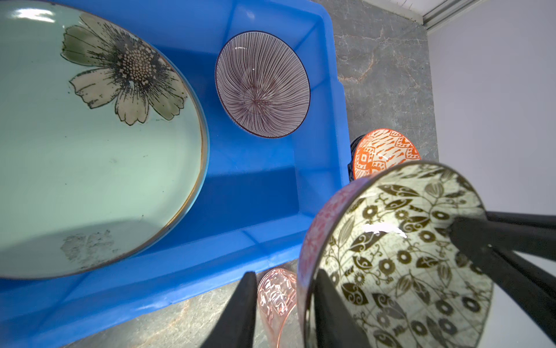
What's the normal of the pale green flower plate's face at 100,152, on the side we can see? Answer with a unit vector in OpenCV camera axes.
x=0.40, y=-0.04, z=-0.91
